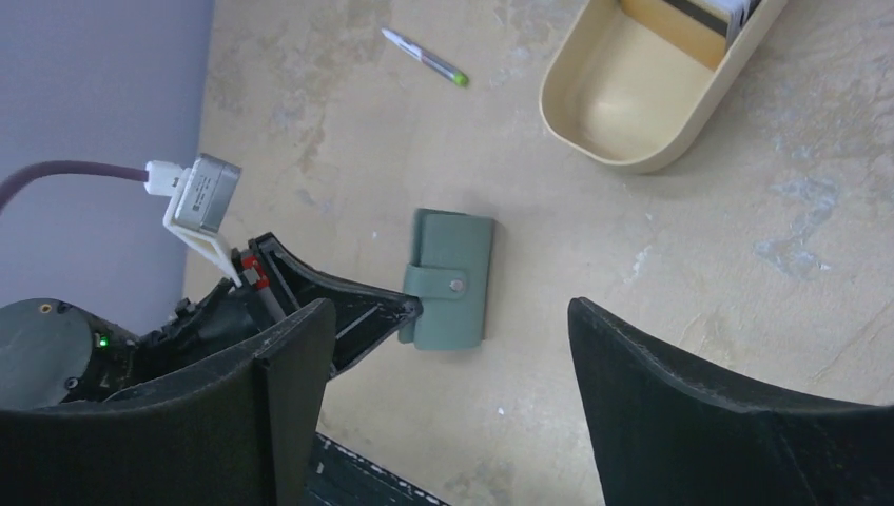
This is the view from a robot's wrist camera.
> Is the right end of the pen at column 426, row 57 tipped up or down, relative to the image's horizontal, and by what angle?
32° down
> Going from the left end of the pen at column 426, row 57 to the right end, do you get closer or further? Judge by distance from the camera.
closer
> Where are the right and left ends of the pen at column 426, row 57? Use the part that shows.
column 468, row 83 and column 381, row 29
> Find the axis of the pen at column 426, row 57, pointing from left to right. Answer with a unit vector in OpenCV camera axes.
[0.62, 0.59, -0.51]
